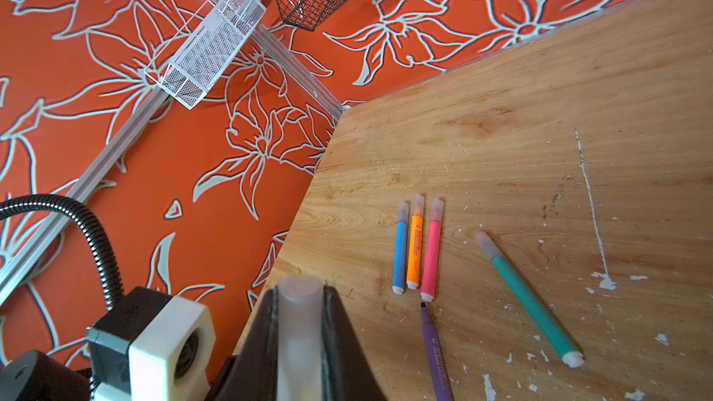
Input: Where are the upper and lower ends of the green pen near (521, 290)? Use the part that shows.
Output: (477, 232) and (579, 366)
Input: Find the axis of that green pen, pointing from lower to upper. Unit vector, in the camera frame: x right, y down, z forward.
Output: [-0.20, -0.63, 0.75]
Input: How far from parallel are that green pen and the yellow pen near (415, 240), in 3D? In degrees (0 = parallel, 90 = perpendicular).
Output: 30°
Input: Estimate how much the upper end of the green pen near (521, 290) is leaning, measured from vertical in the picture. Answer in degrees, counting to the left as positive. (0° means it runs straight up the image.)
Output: 37
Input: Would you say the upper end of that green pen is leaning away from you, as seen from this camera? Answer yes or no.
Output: Yes
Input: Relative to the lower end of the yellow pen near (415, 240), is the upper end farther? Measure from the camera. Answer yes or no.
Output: Yes
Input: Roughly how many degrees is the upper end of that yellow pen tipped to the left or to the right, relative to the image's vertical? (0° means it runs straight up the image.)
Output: 4° right
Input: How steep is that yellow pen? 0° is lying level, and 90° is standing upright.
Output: 1°
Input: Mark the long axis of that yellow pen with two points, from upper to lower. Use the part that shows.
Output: (418, 194) and (412, 289)
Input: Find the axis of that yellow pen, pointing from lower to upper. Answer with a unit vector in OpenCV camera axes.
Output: [0.21, -0.84, 0.50]
